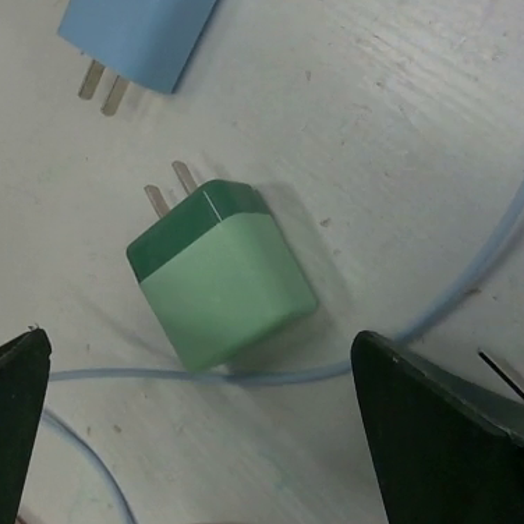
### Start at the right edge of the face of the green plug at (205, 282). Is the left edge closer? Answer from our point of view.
Nope.

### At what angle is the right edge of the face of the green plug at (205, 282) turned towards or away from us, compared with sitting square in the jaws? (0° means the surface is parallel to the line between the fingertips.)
Towards by 31°.

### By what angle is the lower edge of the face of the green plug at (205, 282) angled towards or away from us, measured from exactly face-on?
Away by 5°.

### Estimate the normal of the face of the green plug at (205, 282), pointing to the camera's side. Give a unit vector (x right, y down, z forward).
x=-0.42, y=0.04, z=-0.90

